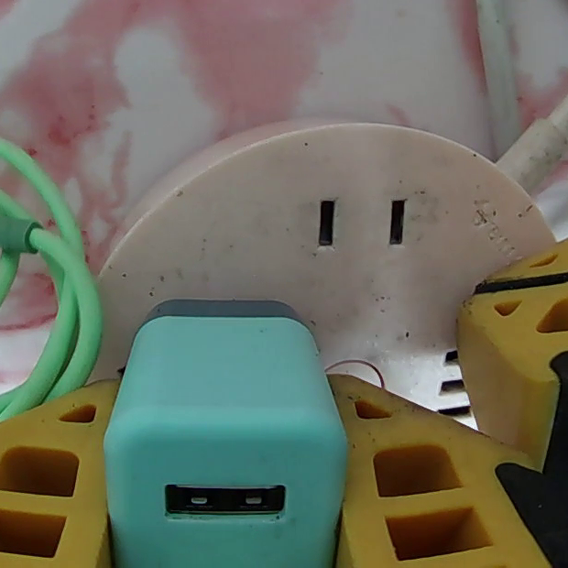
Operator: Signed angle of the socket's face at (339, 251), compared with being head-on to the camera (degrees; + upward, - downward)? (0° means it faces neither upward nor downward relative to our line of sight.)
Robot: -16
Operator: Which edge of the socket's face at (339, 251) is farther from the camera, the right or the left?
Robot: Right.
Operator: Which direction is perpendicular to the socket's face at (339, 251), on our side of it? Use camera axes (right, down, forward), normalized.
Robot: [0.15, 0.32, -0.94]
